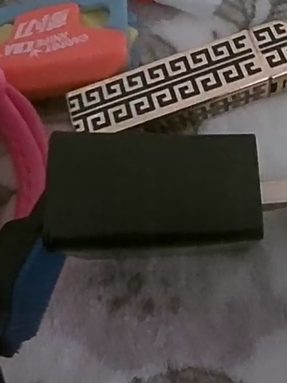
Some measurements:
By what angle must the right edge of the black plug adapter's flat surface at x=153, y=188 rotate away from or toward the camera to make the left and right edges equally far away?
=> 0°
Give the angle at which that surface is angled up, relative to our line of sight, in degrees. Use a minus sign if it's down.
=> 17
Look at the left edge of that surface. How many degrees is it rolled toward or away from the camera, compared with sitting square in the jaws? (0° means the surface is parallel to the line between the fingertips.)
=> Toward the camera by 4°
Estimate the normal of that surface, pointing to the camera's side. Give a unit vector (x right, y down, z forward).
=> (-0.02, -0.28, -0.96)
